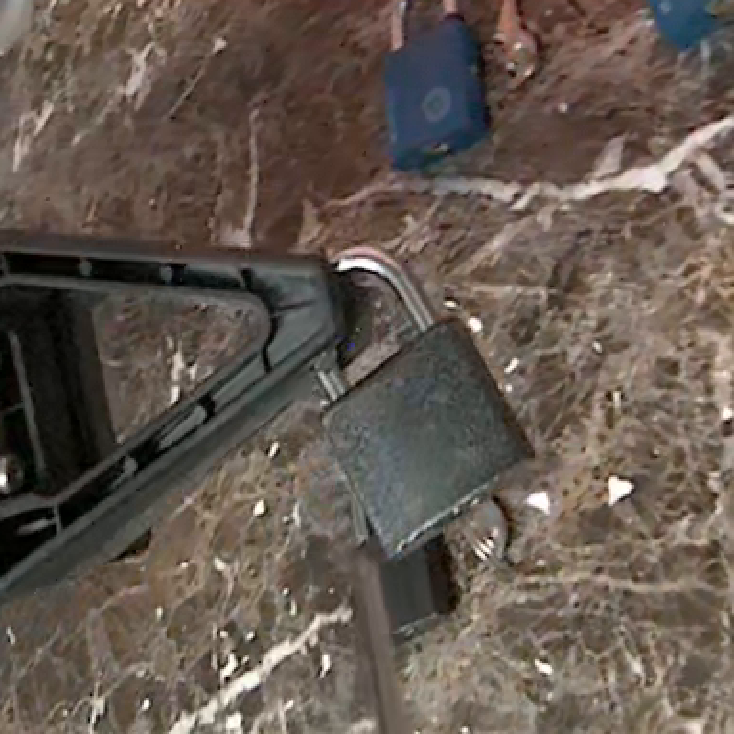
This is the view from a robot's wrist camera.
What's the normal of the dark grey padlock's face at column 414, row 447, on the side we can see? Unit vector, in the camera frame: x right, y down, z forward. x=-0.43, y=-0.05, z=-0.90
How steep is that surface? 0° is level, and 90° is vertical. 25 degrees
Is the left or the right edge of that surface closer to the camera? right
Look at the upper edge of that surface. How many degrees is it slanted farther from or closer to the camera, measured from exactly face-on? 0 degrees
